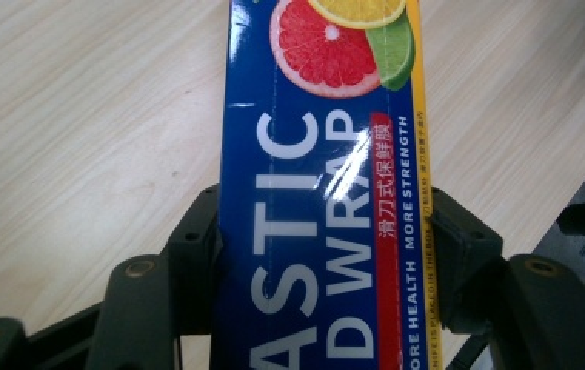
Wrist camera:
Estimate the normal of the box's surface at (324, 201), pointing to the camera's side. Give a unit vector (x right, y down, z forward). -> x=0.05, y=-0.23, z=-0.97
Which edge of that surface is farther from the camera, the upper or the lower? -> The upper edge.
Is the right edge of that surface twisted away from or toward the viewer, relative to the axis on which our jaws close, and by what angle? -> Away from the viewer by 2°.
